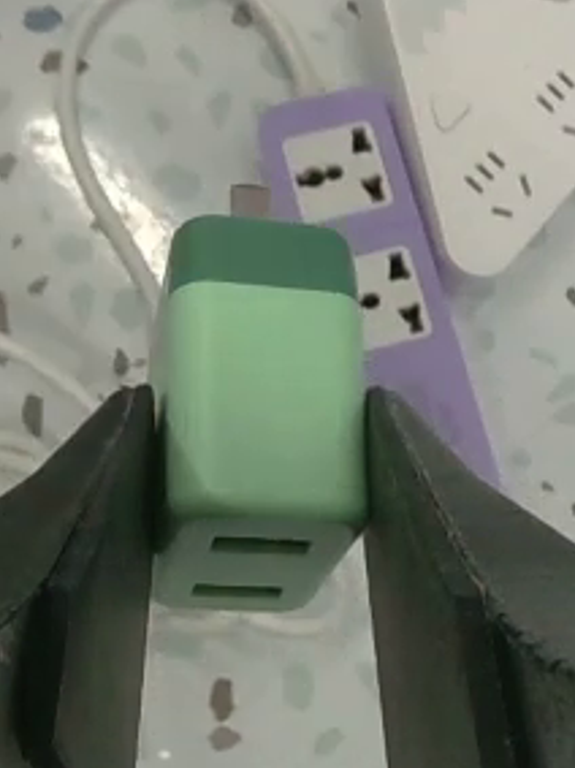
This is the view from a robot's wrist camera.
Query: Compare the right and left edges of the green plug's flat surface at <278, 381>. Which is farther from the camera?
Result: right
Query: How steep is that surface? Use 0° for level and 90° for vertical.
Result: 20°
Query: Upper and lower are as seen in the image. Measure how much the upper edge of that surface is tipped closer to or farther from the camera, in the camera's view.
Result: farther by 28°
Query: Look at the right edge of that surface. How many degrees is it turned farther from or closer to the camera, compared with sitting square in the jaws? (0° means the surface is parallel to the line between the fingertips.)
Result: farther by 10°
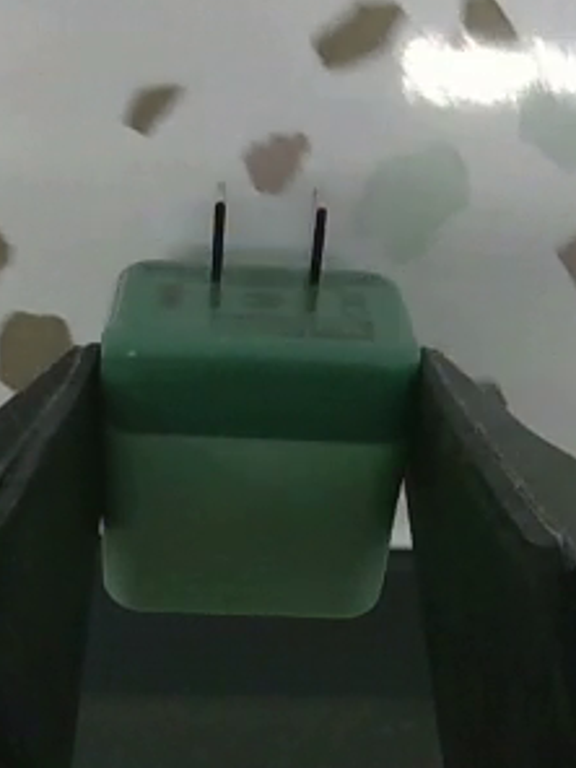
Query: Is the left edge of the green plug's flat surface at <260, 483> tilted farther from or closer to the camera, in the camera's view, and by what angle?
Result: closer by 2°
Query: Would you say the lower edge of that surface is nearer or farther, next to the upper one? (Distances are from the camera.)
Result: farther
